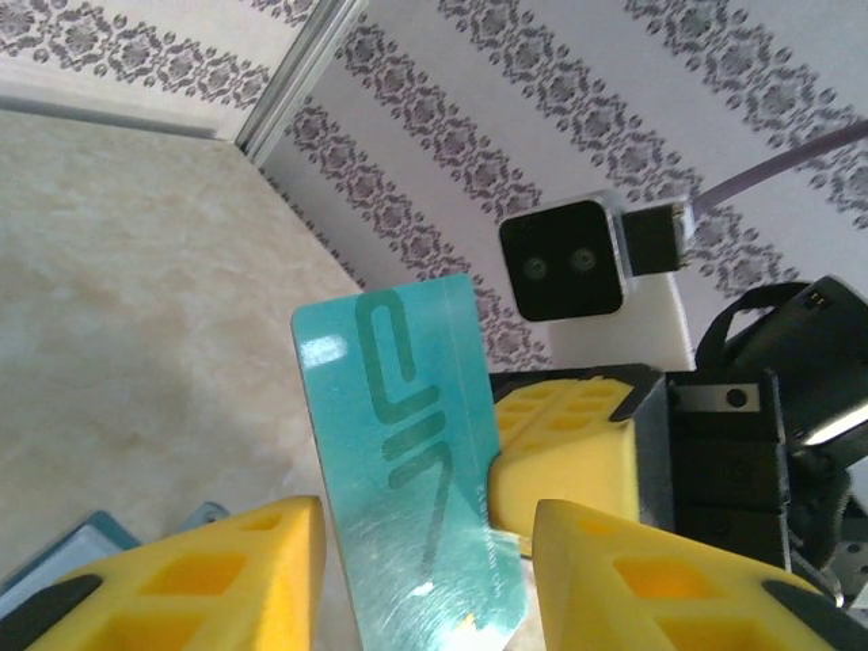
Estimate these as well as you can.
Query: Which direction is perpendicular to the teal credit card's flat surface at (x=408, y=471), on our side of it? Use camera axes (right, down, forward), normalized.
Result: [0.78, -0.07, -0.62]
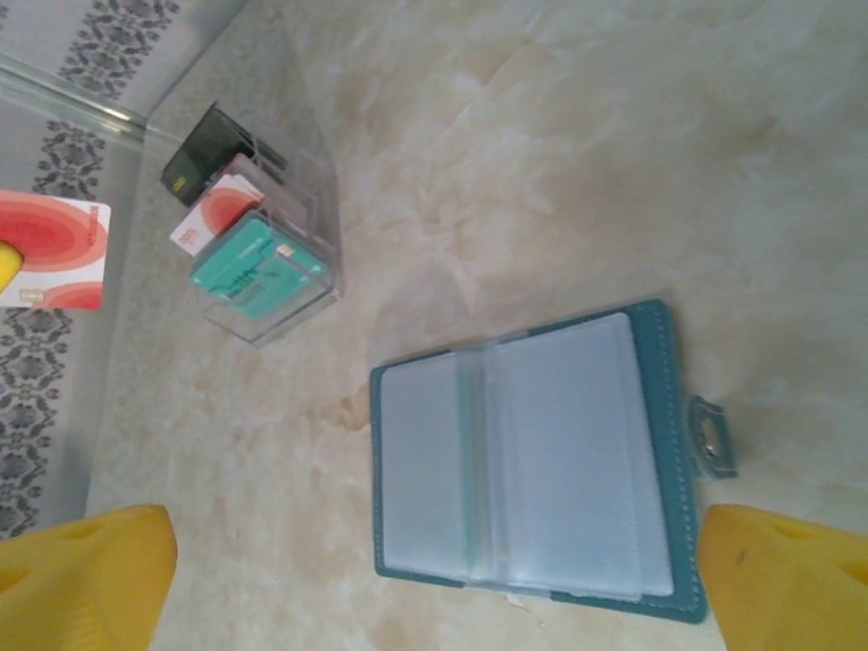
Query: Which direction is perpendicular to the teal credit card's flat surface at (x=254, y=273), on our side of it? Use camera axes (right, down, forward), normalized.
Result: [-0.14, 0.79, -0.60]
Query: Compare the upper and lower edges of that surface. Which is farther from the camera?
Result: Lower.
